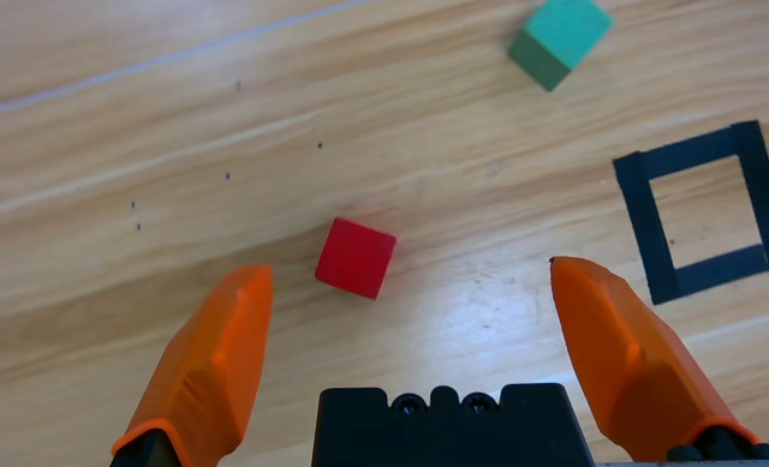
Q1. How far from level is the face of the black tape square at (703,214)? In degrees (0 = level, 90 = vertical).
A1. 0°

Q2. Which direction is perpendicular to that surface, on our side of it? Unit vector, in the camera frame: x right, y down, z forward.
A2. (-0.02, -0.04, -1.00)

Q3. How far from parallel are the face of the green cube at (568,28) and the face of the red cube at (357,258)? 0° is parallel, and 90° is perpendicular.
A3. 10°

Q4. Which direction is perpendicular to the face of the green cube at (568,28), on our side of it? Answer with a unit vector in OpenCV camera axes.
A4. (-0.03, -0.04, -1.00)

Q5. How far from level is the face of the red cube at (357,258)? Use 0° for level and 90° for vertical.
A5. 10°

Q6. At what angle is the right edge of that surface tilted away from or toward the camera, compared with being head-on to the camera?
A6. toward by 7°

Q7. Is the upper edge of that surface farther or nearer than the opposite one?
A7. nearer

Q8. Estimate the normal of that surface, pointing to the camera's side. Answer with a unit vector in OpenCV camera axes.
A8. (-0.06, 0.14, -0.99)

